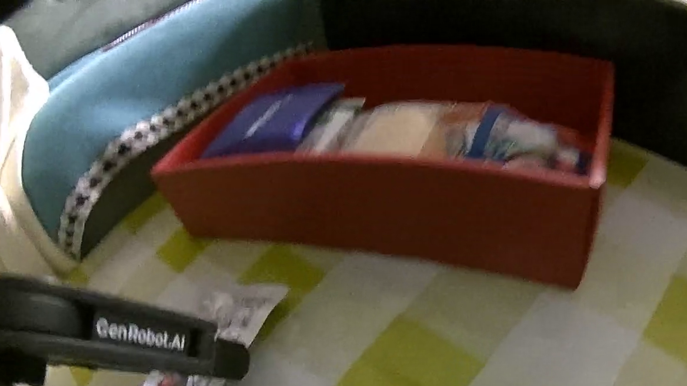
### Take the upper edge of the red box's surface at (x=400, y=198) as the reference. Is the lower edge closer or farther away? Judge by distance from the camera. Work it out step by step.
Normal (right, down, forward): (-0.44, 0.59, -0.67)
Result: Farther away.

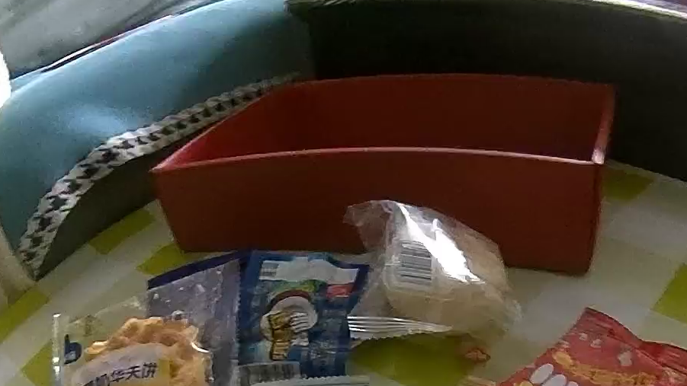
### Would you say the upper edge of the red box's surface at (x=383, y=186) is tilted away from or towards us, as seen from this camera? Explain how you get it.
Normal (right, down, forward): (-0.40, 0.45, -0.80)
Result: Towards.

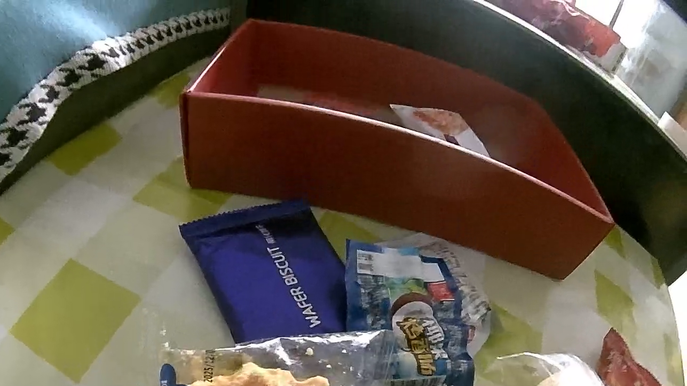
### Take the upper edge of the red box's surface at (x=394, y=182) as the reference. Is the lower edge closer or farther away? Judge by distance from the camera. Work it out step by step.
Normal (right, down, forward): (-0.04, 0.61, -0.79)
Result: Farther away.

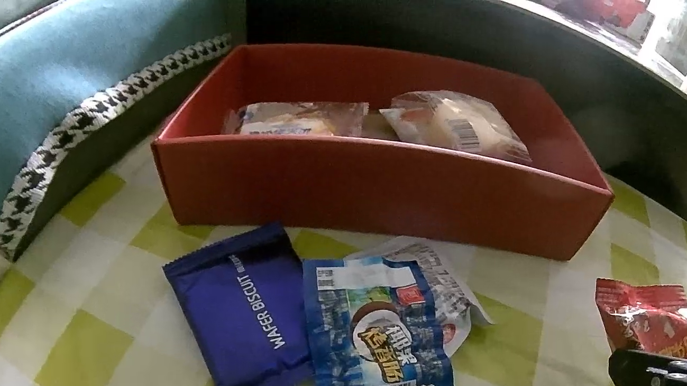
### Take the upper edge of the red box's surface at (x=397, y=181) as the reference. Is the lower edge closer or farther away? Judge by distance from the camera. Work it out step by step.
Normal (right, down, forward): (-0.07, 0.62, -0.78)
Result: Farther away.

